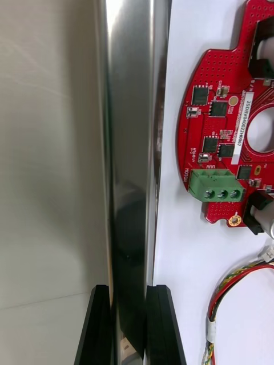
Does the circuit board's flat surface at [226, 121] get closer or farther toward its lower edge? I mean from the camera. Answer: farther
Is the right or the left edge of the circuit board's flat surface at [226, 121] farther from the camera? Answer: right
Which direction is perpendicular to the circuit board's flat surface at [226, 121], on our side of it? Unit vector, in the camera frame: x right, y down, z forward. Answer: (0.20, 0.39, -0.90)
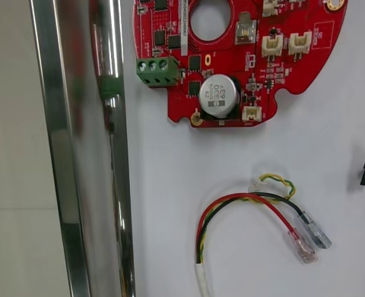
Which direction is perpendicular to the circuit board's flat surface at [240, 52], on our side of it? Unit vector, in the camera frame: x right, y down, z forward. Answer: (-0.28, 0.01, -0.96)
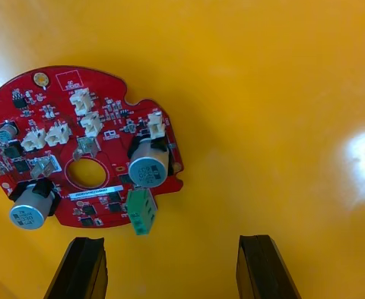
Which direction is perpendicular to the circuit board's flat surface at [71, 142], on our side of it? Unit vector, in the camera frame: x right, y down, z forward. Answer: (0.00, 0.58, -0.81)
